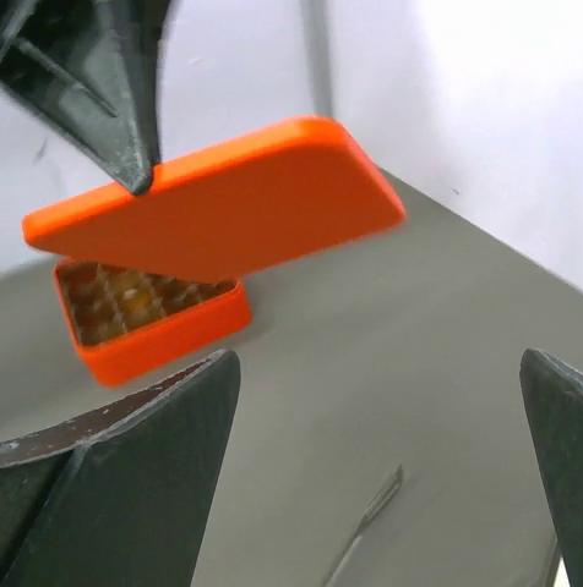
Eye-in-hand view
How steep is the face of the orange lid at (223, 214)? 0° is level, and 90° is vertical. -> 57°
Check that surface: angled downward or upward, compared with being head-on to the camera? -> downward
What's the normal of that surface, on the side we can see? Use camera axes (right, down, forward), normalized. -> x=0.13, y=0.95, z=-0.28
